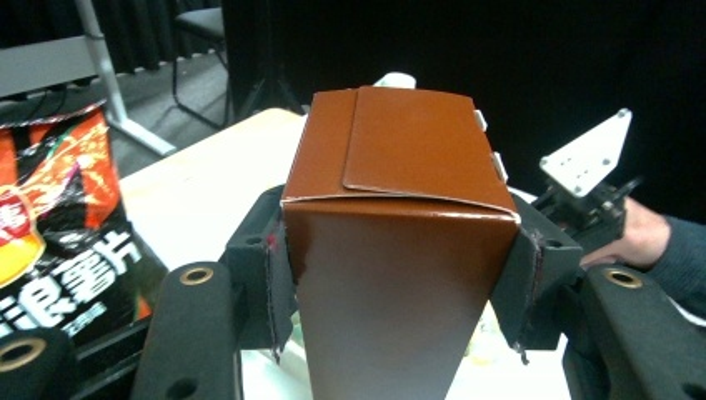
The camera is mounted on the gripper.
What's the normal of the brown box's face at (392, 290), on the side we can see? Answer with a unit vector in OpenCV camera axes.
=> [-0.05, 0.58, -0.81]
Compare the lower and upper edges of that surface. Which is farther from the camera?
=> Lower
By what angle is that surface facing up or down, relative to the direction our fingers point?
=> 18 degrees down
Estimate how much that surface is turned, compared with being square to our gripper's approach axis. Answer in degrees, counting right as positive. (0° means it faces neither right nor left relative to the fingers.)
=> -3
